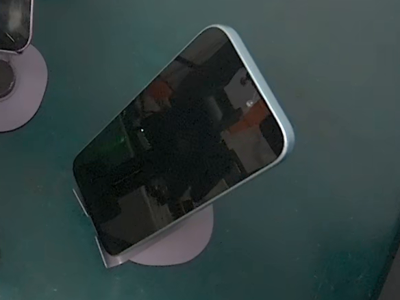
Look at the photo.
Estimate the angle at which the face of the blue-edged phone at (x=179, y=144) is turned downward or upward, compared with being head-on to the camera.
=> 8° downward.
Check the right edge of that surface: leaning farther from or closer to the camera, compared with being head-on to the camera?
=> Closer to the camera.
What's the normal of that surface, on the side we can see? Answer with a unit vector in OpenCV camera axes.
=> [-0.58, 0.11, -0.81]
